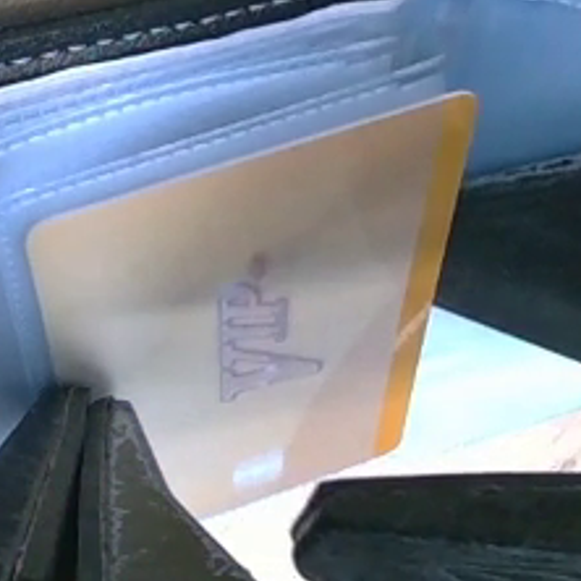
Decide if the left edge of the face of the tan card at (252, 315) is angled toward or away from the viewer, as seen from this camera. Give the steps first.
Normal (right, down, forward): [0.46, 0.67, -0.58]
Result: Toward
